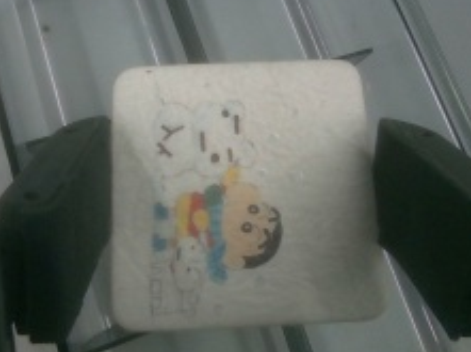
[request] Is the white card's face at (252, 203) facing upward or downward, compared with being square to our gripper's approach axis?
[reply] upward
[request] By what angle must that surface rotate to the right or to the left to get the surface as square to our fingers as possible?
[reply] 0 degrees
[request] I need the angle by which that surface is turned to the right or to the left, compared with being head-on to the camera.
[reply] 7 degrees to the right
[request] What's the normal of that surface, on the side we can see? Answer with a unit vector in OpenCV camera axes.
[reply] [0.08, -0.04, -1.00]
